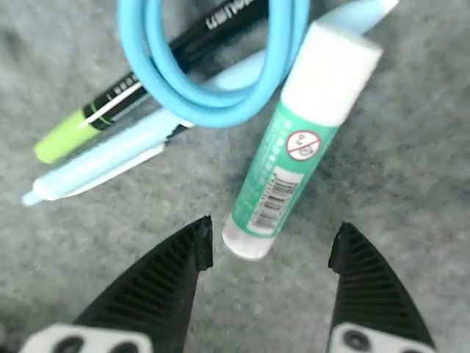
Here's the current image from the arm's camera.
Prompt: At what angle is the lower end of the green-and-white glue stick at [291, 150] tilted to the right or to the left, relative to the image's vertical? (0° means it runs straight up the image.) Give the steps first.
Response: Ends: lower [234, 253]; upper [354, 34]
Result: 28 degrees left

